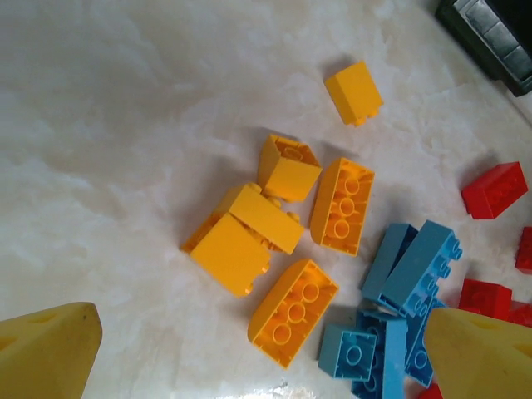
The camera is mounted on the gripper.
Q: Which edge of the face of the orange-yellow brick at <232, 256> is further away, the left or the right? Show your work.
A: Normal (right, down, forward): (0.43, -0.06, -0.90)
Result: the right edge
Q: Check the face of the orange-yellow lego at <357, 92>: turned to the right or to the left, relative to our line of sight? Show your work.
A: Normal (right, down, forward): (0.35, -0.01, -0.94)
Result: to the right
